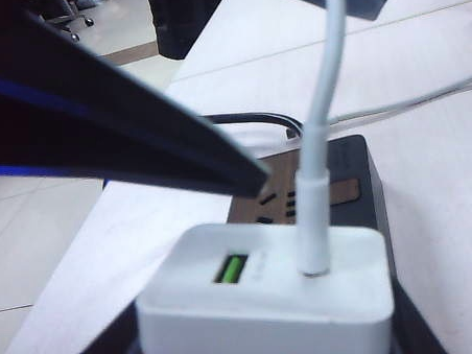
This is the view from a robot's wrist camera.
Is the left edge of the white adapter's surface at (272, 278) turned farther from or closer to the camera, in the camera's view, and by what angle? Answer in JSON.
{"direction": "farther", "degrees": 5}

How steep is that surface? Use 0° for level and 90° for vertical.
22 deg

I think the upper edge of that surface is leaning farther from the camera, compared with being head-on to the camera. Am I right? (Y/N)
Y

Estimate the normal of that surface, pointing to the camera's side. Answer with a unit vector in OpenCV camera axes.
x=-0.08, y=-0.90, z=-0.43

